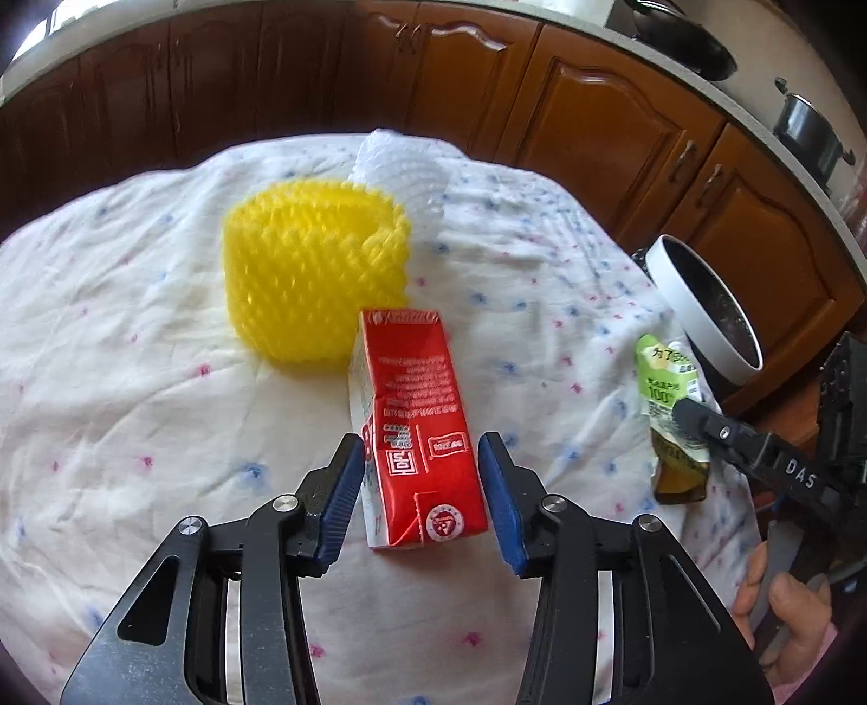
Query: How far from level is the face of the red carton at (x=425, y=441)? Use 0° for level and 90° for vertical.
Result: 5 degrees
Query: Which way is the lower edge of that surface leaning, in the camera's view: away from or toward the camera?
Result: toward the camera
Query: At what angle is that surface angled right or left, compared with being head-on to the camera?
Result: right by 10 degrees
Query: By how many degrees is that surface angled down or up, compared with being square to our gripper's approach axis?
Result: up by 45 degrees
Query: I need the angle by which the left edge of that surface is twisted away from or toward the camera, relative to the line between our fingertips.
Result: toward the camera by 8 degrees
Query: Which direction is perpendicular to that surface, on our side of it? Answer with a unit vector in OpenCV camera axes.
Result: [0.19, -0.49, -0.85]
